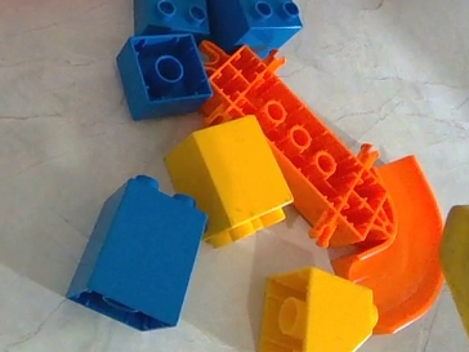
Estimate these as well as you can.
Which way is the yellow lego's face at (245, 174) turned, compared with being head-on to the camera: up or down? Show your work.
Normal (right, down, forward): [0.45, -0.27, -0.85]
Result: Up

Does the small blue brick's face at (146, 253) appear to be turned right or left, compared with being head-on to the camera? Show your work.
Normal (right, down, forward): [0.48, -0.29, -0.83]
Result: Right

